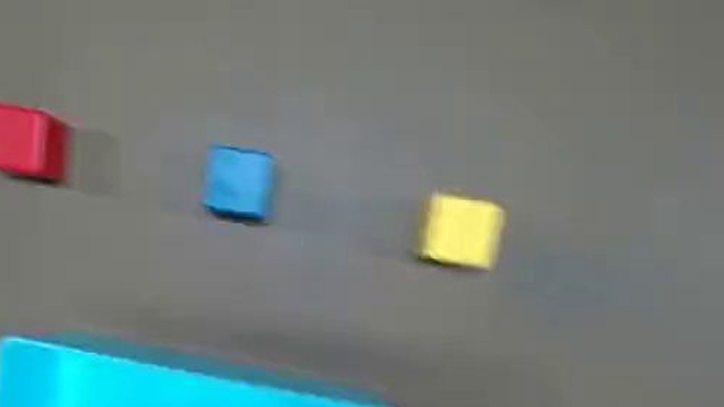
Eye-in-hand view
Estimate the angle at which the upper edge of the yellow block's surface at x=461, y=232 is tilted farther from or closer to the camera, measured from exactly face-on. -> farther by 2°
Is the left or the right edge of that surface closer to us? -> left
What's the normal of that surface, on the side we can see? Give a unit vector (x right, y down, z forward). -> x=0.14, y=-0.08, z=-0.99
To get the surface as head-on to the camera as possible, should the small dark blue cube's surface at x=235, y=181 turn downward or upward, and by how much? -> turn it down by 8°
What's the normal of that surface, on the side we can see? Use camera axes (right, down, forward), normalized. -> x=0.09, y=-0.11, z=-0.99
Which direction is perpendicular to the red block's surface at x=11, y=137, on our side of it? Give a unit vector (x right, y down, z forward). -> x=0.11, y=-0.10, z=-0.99
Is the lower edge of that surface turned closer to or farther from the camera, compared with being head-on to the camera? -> closer
